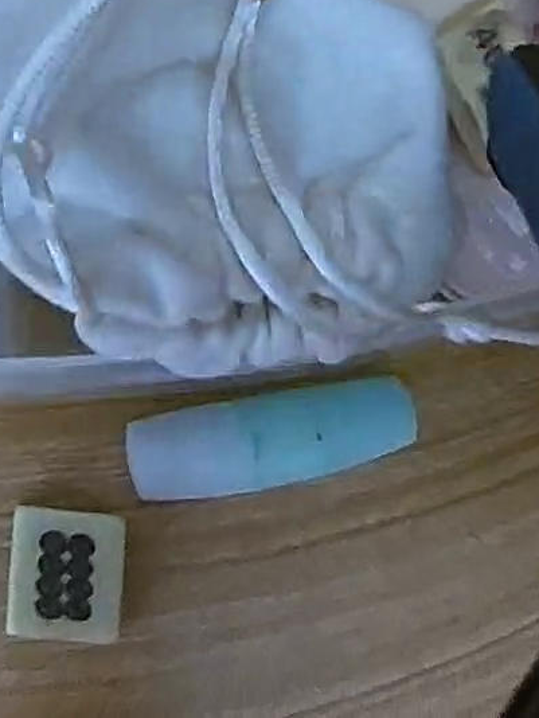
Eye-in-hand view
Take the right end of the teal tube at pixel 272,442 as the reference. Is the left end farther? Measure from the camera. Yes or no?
no
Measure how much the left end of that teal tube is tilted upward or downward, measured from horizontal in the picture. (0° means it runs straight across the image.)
down by 13°
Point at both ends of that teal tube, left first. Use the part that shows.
128,469 and 414,403
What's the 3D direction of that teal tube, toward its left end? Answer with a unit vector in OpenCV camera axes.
x=-0.94, y=0.21, z=-0.29
